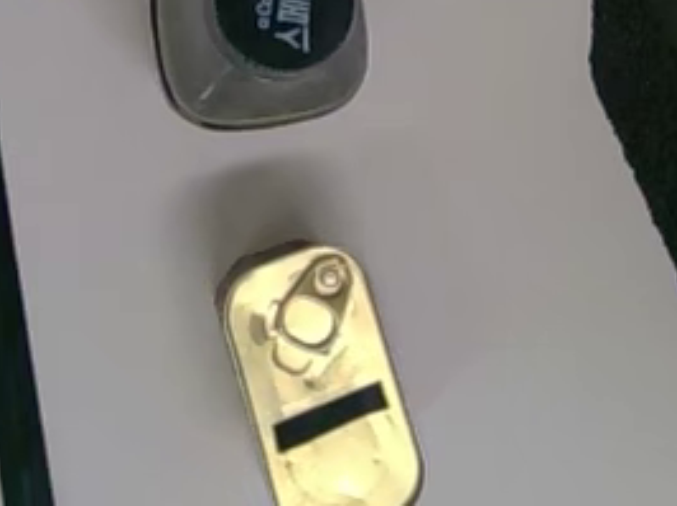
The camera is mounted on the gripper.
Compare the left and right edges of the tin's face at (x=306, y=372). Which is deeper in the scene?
Right.
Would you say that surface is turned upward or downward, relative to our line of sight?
Down.
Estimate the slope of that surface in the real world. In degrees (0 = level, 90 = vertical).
2°.
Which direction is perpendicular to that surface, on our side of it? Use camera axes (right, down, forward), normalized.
[0.18, 0.13, -0.97]
